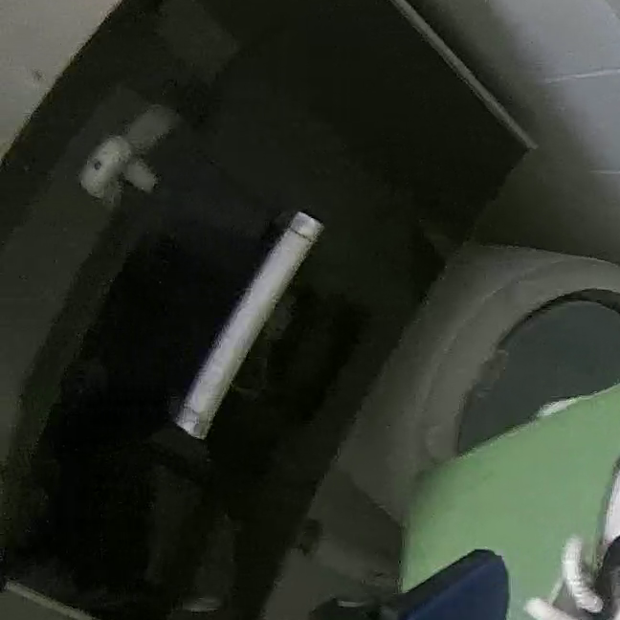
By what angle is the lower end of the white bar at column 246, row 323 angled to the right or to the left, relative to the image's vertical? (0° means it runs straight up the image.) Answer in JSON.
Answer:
{"direction": "left", "degrees": 30}
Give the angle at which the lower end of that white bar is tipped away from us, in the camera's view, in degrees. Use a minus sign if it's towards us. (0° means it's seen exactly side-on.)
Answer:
0
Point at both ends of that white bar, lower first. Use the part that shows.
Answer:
column 188, row 434 and column 312, row 217
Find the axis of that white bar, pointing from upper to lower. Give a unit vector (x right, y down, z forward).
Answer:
(-0.54, 0.84, -0.06)
